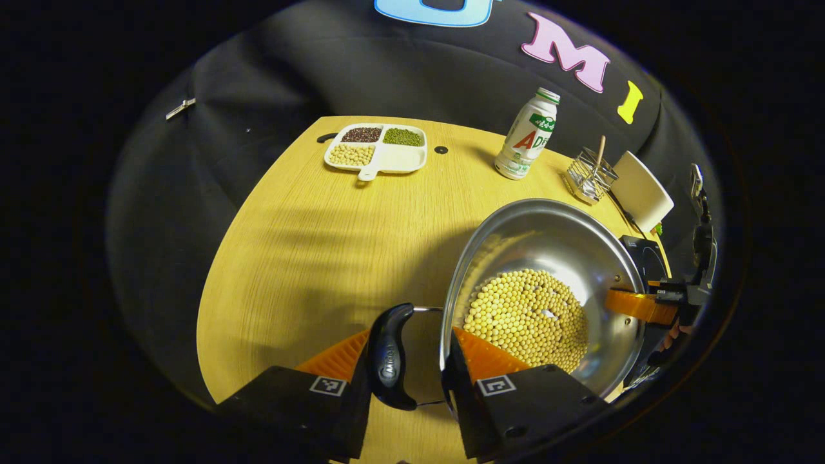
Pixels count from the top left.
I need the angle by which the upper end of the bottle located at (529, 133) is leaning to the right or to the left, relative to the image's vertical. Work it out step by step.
Ends: upper (550, 91); lower (505, 176)
Result: right by 28 deg
